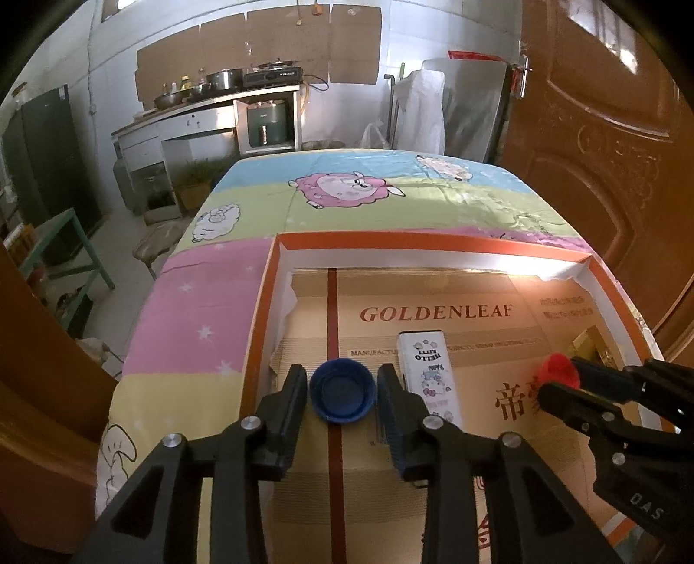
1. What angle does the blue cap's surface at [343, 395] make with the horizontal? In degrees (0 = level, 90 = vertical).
26 degrees
